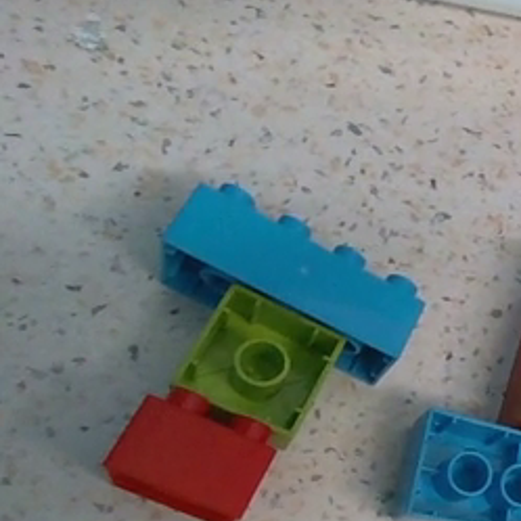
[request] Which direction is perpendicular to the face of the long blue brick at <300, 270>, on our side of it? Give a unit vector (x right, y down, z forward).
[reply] [0.09, -0.34, -0.93]
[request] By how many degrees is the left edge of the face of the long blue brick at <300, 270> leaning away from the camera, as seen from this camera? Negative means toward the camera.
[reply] -8
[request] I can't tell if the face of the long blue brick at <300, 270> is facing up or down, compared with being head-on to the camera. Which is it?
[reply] up
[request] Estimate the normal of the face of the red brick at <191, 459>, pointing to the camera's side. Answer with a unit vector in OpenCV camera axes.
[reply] [0.09, -0.36, -0.93]
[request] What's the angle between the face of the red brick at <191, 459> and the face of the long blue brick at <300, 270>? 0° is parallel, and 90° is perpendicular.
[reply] 1°
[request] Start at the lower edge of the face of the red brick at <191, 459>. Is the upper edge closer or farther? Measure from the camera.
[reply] farther
